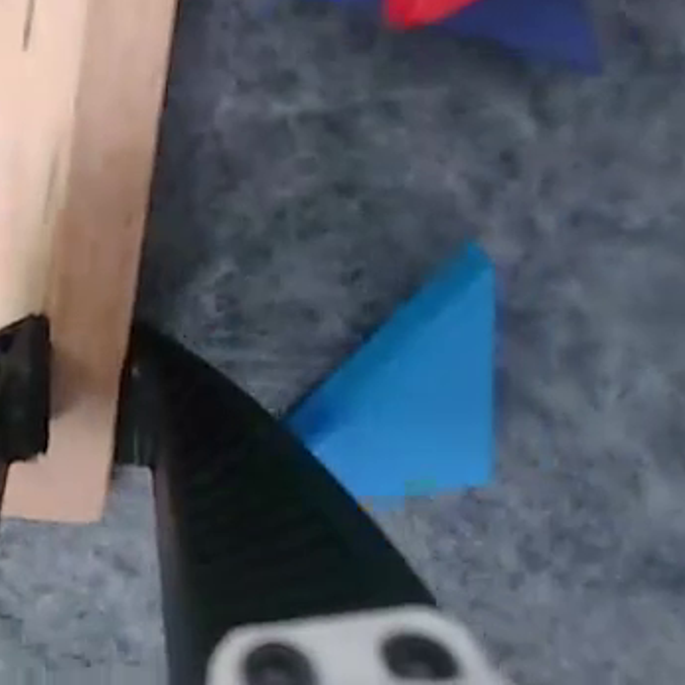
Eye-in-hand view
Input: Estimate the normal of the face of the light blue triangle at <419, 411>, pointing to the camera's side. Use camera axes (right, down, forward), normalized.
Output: (0.17, 0.49, -0.86)
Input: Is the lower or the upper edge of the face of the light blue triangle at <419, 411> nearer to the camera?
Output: Upper
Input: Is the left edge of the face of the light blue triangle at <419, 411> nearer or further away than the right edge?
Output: Nearer
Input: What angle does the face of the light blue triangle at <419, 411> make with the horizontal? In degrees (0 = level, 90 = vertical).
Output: 0°
